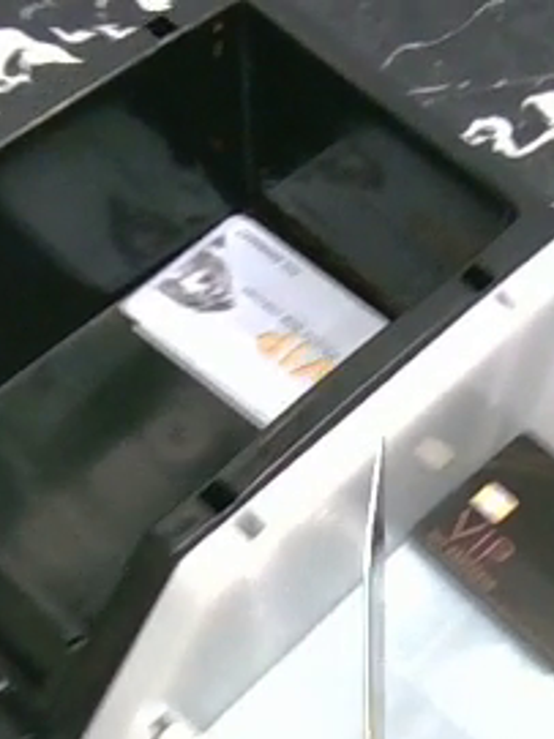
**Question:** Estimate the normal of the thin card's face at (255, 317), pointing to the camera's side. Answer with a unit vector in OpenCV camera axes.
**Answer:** [-0.02, -0.52, -0.85]

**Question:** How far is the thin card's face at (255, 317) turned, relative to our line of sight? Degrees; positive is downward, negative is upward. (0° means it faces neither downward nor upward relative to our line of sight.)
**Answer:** -34

